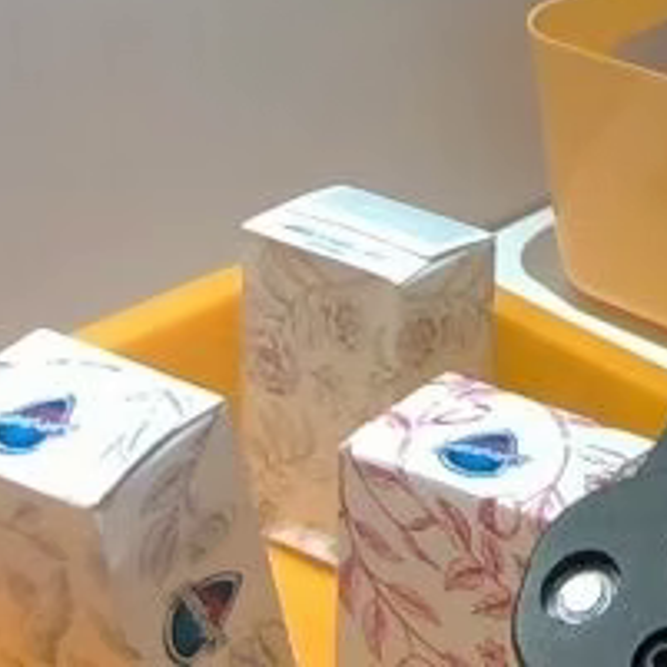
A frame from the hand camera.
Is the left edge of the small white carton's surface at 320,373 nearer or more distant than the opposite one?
more distant
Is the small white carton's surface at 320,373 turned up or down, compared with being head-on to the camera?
down
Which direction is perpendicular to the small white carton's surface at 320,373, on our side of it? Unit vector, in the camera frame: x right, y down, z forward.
[-0.72, 0.39, -0.58]
